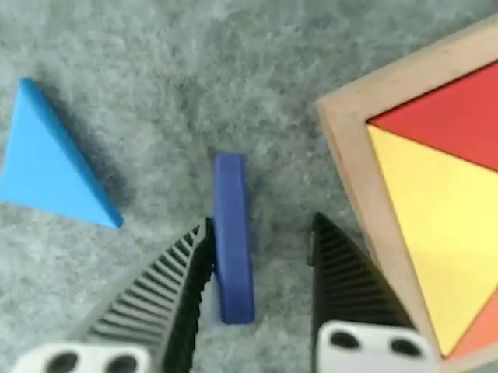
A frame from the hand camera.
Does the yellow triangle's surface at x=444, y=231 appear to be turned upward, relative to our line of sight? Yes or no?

No.

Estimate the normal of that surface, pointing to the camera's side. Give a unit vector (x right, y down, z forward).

(0.06, 0.35, -0.94)

